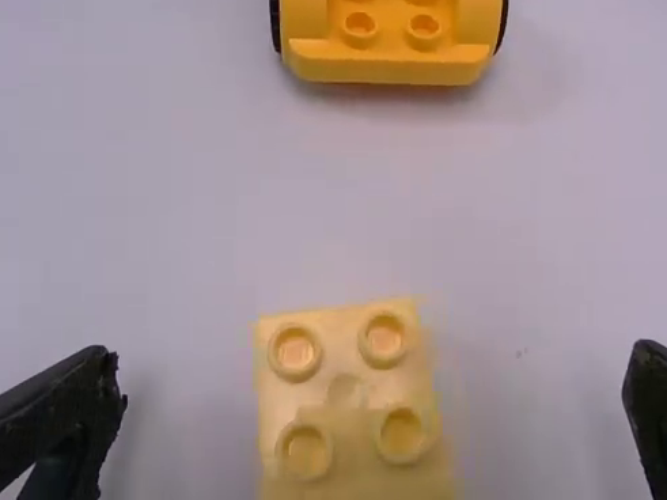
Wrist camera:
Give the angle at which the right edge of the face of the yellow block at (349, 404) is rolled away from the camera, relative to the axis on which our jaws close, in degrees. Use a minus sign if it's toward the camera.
6
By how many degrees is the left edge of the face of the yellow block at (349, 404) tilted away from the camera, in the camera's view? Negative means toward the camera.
-3
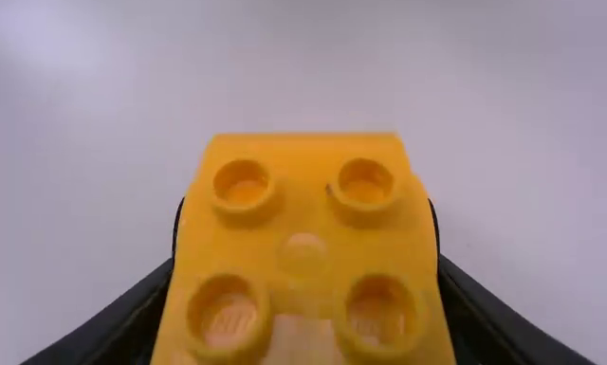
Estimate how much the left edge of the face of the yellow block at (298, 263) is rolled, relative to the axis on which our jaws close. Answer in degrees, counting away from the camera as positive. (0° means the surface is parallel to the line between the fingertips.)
0
